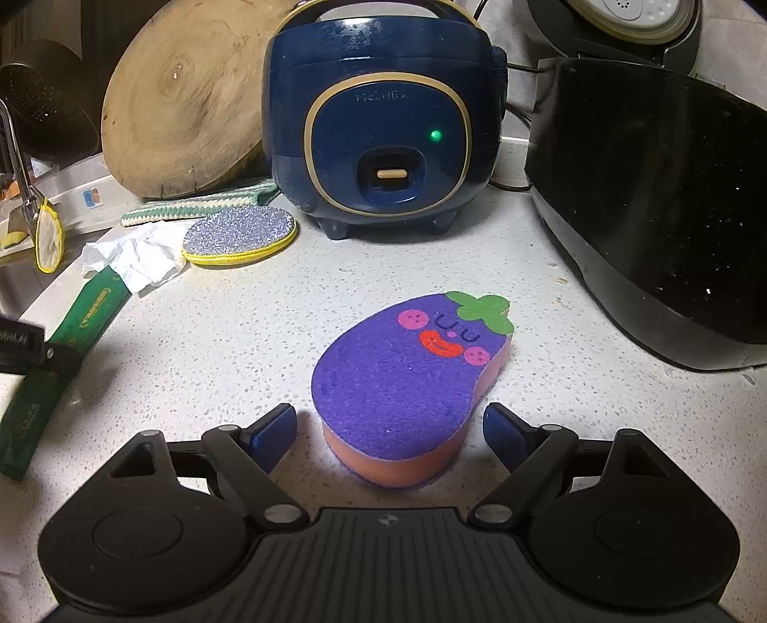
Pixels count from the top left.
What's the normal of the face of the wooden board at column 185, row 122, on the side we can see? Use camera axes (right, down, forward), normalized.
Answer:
x=-0.19, y=0.37, z=-0.91
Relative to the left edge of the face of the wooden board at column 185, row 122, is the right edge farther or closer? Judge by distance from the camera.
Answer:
closer
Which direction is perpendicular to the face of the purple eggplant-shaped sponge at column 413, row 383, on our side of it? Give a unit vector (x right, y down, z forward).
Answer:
x=-0.01, y=-0.76, z=-0.64
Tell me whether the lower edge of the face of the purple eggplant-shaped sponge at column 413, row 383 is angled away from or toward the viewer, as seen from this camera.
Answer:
toward the viewer
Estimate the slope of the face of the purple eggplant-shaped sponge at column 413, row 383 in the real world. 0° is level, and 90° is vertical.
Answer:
2°
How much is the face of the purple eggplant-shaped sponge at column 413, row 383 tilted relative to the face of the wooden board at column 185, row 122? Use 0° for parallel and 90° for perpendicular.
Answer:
72°
